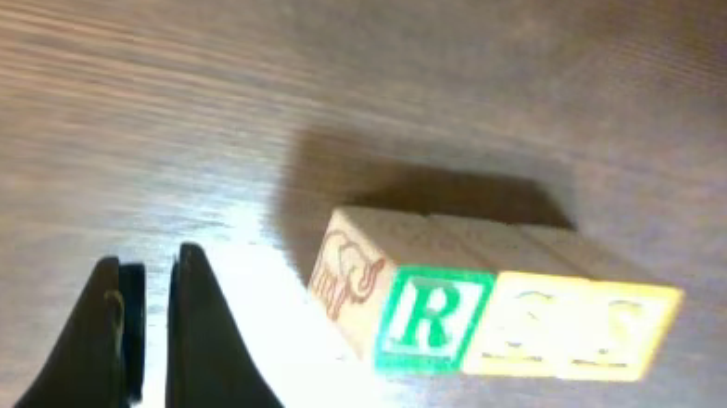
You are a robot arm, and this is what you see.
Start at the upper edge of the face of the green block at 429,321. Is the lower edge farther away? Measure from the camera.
Yes
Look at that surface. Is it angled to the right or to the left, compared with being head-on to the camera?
To the right
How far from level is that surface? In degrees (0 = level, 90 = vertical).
2 degrees
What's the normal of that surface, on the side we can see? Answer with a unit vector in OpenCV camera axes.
x=0.47, y=0.43, z=-0.77
